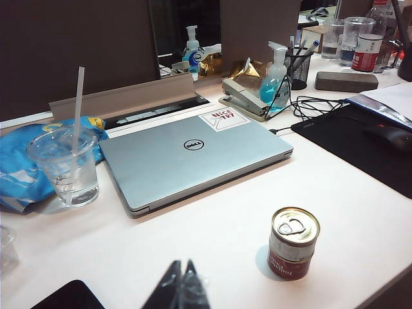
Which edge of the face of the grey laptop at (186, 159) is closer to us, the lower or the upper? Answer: The lower edge
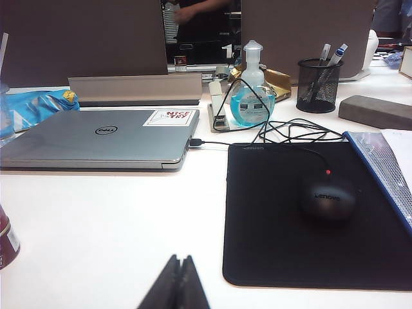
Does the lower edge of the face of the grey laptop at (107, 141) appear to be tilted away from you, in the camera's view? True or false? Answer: False
